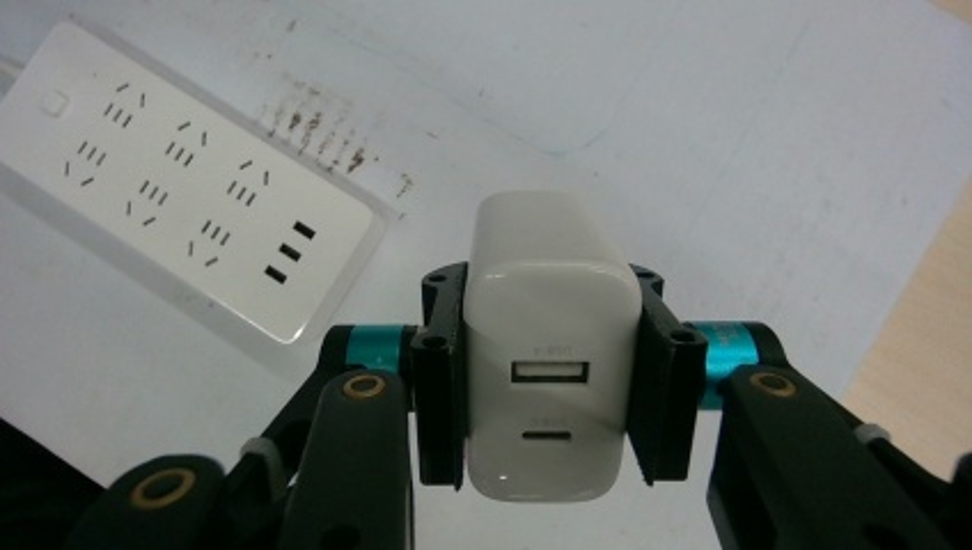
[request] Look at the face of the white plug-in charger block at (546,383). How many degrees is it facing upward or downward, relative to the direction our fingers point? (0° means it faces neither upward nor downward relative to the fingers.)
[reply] 0°
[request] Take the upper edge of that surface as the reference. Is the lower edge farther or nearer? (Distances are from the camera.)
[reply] Farther
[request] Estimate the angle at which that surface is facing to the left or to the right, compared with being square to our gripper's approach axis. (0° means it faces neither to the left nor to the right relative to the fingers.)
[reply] 0°
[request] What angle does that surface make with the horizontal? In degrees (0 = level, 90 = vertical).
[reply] 23°
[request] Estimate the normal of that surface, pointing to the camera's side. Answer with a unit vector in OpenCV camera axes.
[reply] (0.01, 0.31, -0.95)
